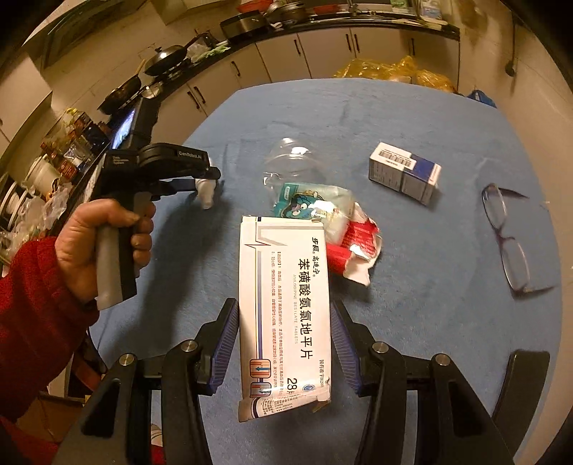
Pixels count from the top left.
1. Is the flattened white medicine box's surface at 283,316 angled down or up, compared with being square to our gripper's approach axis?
up
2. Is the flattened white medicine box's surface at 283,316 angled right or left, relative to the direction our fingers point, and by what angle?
right by 5°
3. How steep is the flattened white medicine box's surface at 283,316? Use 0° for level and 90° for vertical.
24°
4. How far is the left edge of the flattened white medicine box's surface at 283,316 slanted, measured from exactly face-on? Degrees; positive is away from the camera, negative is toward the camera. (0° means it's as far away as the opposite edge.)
-5
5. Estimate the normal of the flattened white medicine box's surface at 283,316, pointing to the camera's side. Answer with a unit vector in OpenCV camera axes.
[0.10, -0.34, -0.94]
